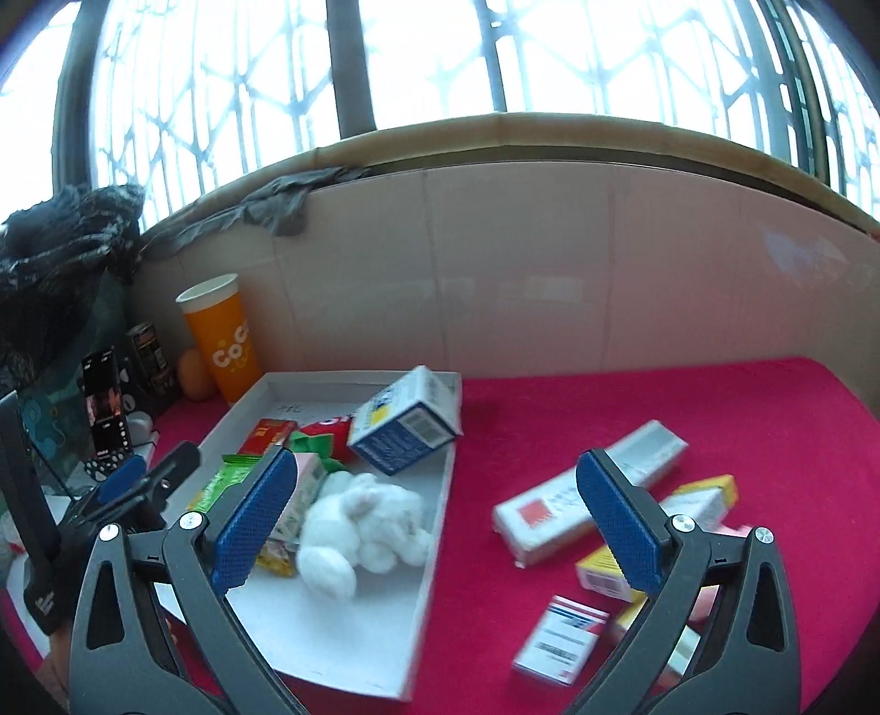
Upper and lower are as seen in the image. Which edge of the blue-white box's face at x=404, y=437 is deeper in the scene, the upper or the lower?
the lower edge
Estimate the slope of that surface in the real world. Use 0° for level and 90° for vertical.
89 deg
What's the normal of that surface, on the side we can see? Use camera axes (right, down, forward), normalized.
(0.01, 0.46, -0.89)
